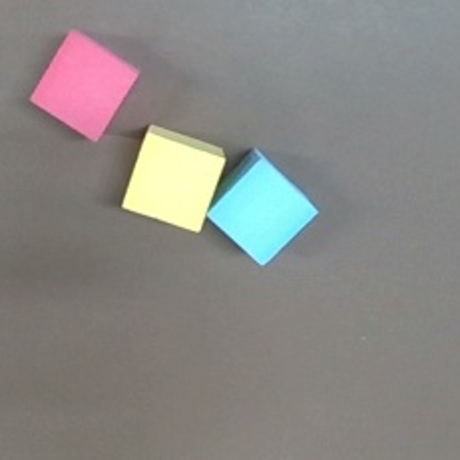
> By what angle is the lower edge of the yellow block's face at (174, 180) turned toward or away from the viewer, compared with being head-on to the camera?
Away by 10°
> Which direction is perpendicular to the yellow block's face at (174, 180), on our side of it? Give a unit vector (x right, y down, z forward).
[0.03, 0.24, -0.97]
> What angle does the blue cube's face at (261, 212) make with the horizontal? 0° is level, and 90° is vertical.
0°
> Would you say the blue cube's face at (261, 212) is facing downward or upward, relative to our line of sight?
Down
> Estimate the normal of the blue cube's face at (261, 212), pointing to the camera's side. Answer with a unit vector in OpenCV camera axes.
[0.04, 0.24, -0.97]
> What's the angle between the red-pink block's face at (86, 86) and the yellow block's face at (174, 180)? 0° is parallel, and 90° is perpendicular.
1°
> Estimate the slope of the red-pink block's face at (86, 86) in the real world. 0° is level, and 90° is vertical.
1°
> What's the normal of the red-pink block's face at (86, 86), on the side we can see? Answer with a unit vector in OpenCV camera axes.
[0.05, 0.25, -0.97]
